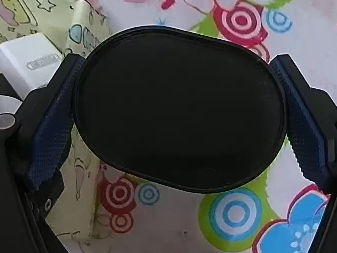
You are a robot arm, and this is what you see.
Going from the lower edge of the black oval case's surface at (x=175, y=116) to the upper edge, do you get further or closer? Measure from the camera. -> further
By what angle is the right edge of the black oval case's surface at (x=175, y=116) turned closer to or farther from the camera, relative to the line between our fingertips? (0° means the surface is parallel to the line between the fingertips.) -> closer to the camera by 5°
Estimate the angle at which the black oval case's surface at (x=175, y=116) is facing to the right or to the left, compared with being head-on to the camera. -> to the left by 6°
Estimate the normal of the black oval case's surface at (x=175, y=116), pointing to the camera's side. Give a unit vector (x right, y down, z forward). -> (-0.11, -0.19, -0.98)
